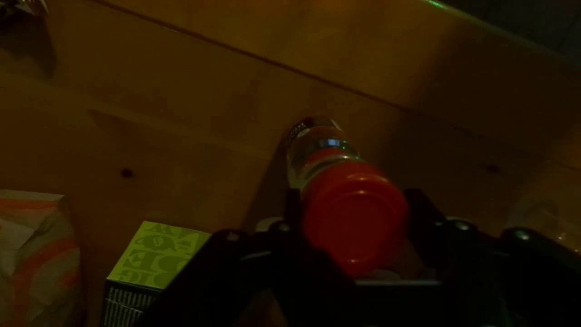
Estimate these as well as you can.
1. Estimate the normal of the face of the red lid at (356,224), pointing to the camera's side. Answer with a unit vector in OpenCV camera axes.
(0.10, 0.22, -0.97)
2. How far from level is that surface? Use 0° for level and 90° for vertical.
6 degrees
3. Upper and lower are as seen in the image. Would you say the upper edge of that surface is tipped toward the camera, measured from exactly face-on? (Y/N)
Y
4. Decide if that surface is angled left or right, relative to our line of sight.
Right
